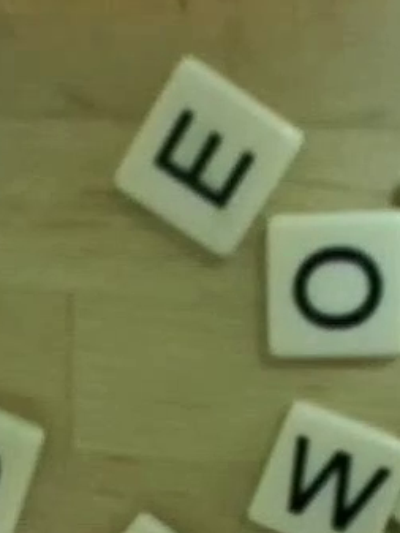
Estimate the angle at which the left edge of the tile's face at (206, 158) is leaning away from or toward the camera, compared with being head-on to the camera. 7° away from the camera
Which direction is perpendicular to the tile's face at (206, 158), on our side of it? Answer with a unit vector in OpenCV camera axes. [-0.13, 0.09, -0.99]
